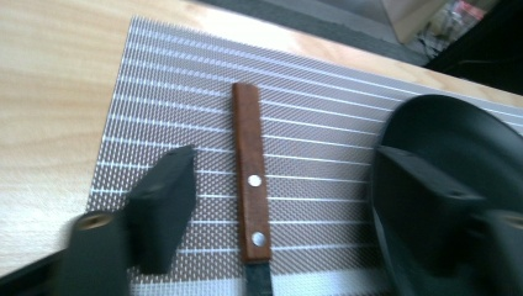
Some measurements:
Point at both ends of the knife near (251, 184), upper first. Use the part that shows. (243, 82) and (259, 295)
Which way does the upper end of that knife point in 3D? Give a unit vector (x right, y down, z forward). (-0.09, -0.90, 0.42)
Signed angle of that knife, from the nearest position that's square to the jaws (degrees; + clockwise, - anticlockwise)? -7
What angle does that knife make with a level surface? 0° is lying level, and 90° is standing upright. 2°
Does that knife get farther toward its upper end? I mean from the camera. yes
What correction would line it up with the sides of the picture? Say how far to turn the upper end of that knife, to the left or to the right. turn it 4° right
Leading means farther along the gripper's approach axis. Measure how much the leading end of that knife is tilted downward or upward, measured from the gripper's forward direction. 47° up
